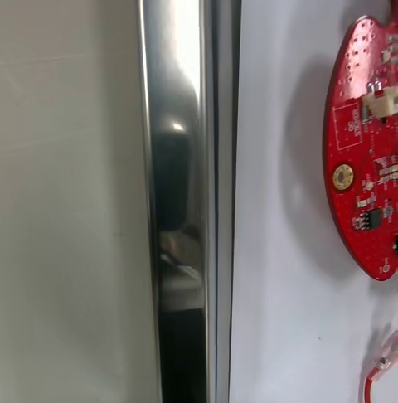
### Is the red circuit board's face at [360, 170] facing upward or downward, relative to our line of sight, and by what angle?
4° downward

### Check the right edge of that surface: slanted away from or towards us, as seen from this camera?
away from us

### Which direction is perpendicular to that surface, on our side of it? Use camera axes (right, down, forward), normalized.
[0.21, 0.11, -0.97]

